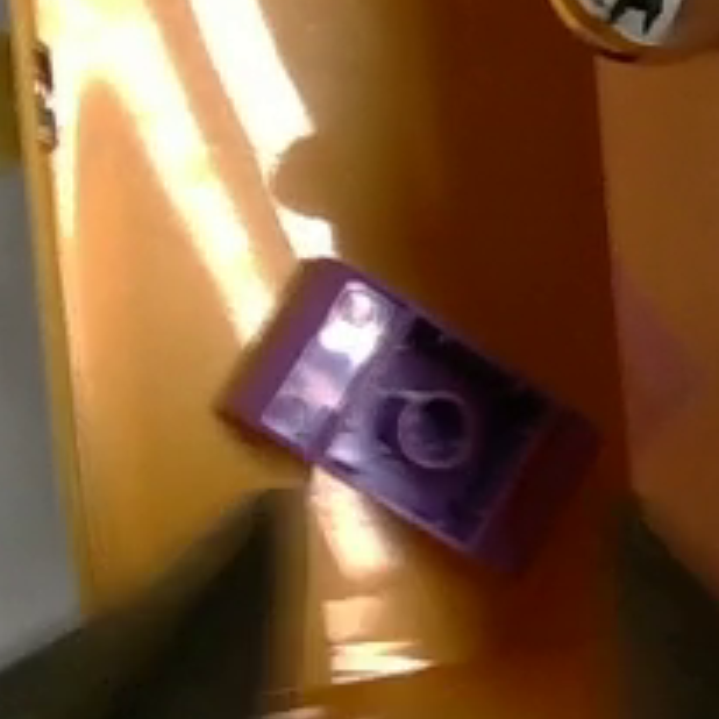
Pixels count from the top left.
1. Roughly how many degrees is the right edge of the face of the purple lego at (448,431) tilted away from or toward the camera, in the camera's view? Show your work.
Normal (right, down, forward): x=0.13, y=0.00, z=-0.99
Result: Away by 11°
